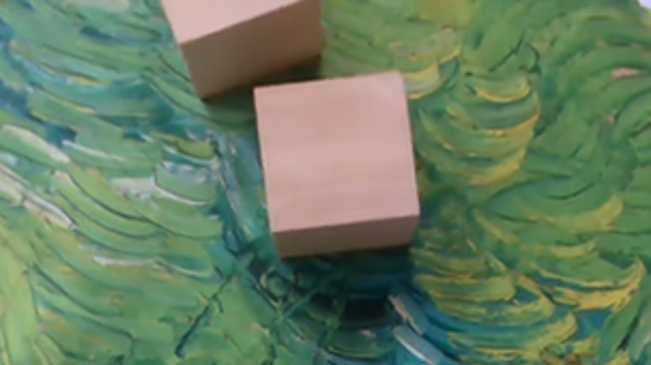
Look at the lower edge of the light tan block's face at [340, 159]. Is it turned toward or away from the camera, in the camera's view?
Toward the camera.

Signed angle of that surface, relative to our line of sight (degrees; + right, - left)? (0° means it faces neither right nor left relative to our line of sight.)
1

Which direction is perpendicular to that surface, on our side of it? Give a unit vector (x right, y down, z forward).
x=0.00, y=-0.28, z=-0.96

